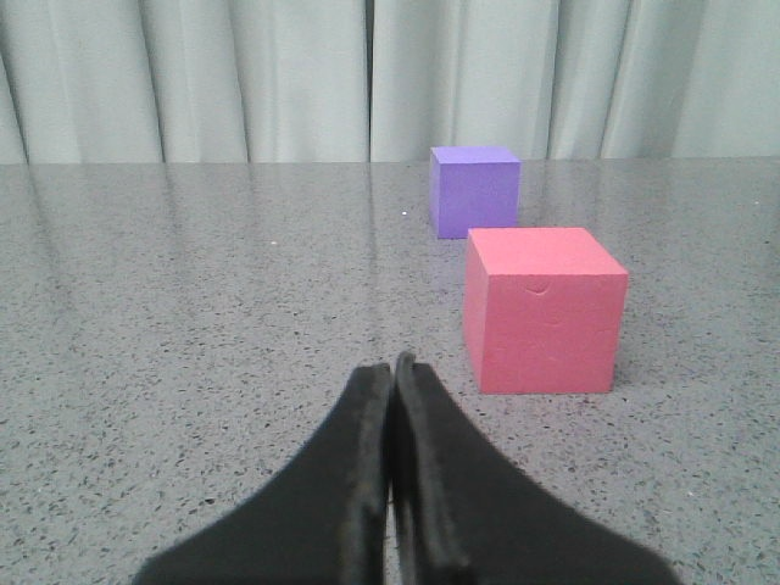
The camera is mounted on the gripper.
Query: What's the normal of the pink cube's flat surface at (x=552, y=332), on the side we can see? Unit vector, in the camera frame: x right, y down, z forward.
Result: x=0.00, y=0.43, z=-0.90
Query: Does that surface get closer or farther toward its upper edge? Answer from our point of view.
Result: Closer.
